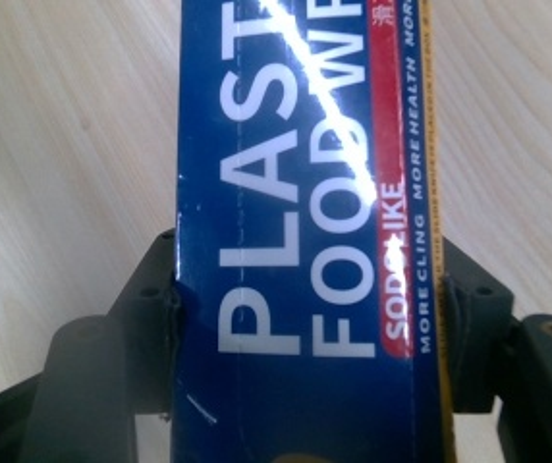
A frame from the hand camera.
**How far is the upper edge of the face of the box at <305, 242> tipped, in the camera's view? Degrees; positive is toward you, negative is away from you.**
-3

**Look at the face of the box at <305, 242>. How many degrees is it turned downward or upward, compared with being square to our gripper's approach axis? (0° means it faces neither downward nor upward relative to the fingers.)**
upward by 22°

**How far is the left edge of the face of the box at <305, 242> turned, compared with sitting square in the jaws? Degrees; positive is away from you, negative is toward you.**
8

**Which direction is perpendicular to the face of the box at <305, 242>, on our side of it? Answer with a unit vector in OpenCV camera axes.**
[-0.08, -0.08, -0.99]

